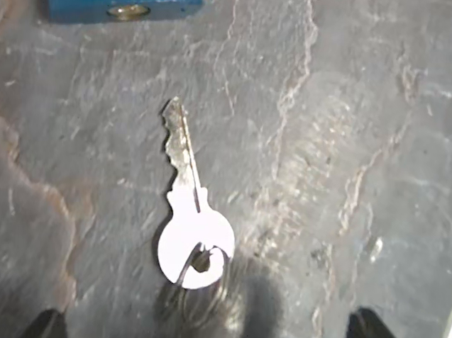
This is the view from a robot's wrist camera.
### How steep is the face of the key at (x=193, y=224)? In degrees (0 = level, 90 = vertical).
3 degrees.

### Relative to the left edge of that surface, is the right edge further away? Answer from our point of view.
Yes.

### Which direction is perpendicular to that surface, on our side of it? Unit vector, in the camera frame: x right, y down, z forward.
x=0.30, y=-0.05, z=-0.95

